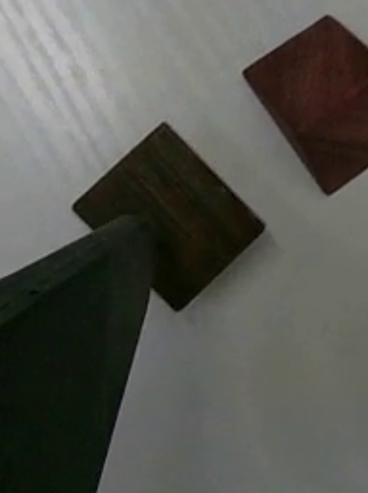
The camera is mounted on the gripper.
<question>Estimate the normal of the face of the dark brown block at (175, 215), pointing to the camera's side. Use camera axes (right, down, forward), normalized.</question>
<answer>[-0.04, 0.11, -0.99]</answer>
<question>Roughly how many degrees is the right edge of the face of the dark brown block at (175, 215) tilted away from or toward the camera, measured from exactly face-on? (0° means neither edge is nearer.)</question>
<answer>Toward the camera by 3 deg.</answer>
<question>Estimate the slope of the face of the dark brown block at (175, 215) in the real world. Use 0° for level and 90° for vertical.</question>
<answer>4 deg.</answer>
